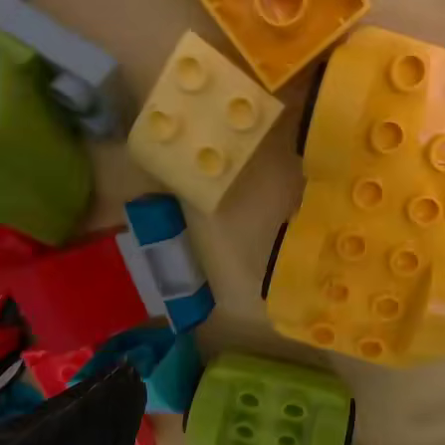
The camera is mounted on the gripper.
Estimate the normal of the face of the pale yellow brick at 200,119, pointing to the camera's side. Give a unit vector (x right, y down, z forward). [-0.34, 0.33, -0.88]
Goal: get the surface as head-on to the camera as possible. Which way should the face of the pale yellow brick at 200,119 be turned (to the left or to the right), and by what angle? Turn it right by 23 degrees.
